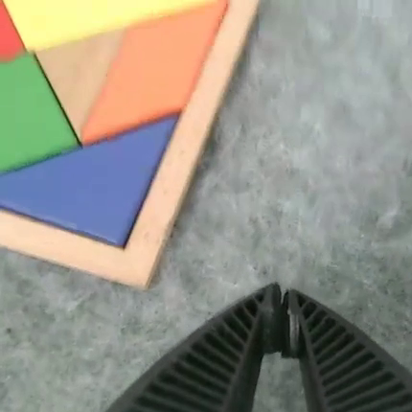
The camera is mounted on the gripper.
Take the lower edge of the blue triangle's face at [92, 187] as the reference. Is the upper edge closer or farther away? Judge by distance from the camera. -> farther away
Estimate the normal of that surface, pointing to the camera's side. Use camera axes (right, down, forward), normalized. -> x=-0.02, y=-0.28, z=-0.96
